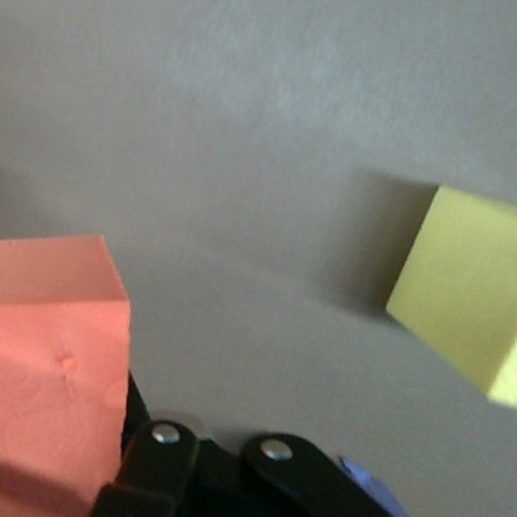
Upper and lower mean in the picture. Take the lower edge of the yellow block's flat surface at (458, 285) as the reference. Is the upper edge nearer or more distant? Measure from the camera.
more distant
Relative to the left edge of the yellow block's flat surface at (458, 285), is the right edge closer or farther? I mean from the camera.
closer
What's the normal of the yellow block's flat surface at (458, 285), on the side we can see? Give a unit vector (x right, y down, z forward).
[-0.88, -0.24, -0.42]
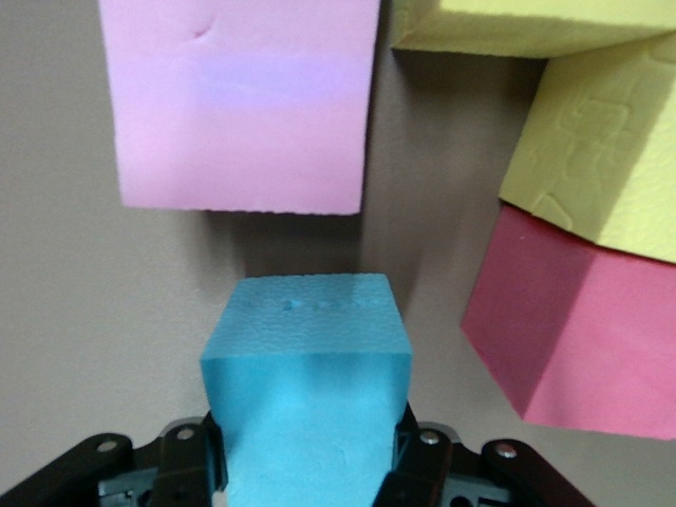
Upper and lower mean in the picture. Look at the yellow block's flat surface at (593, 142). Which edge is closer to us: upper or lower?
lower
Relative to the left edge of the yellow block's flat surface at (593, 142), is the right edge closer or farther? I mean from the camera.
closer
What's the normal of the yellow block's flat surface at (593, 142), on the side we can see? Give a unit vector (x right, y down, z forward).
[-0.97, -0.18, -0.15]
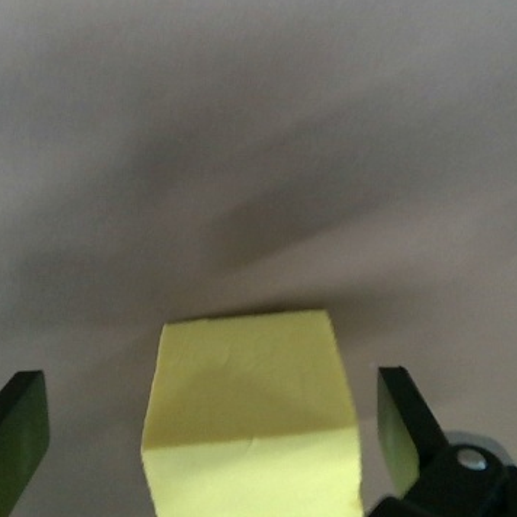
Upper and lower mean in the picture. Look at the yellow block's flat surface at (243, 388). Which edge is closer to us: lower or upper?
lower
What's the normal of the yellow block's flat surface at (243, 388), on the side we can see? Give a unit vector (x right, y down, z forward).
[-0.10, -0.85, -0.52]
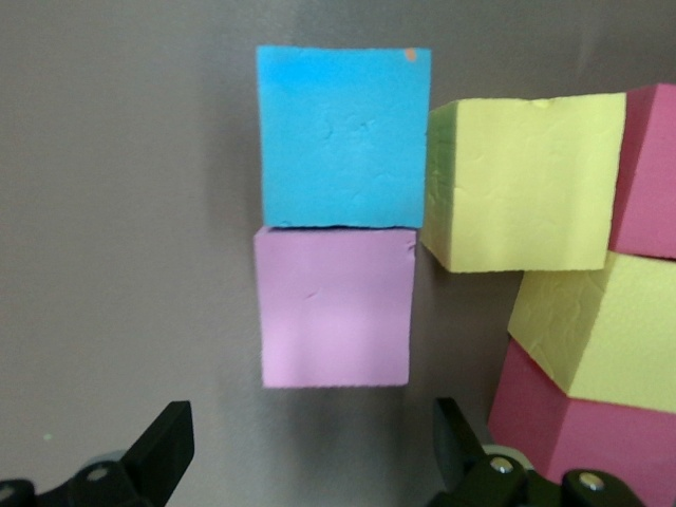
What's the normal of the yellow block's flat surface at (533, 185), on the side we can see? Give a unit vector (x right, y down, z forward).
[-0.01, 0.26, -0.97]
